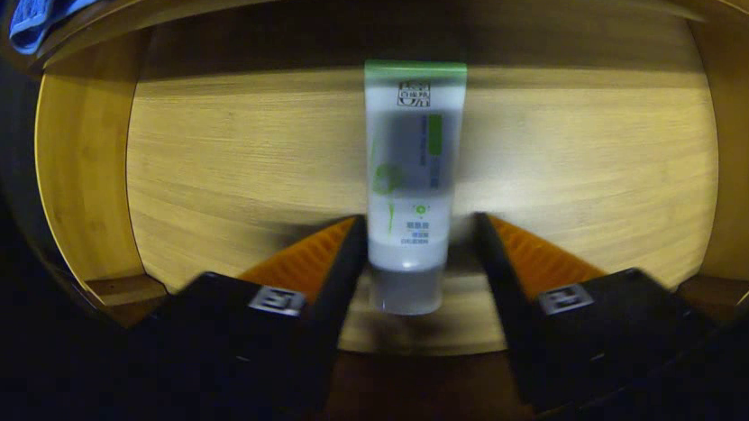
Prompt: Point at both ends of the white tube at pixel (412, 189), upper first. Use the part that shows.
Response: (420, 61) and (407, 316)

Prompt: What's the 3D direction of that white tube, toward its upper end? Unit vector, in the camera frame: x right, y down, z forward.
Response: x=0.02, y=-0.93, z=-0.37

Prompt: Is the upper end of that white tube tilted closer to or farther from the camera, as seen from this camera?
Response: closer

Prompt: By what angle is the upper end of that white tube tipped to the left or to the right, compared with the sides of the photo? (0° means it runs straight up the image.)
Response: right by 3°

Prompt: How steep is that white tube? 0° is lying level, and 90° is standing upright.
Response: 8°

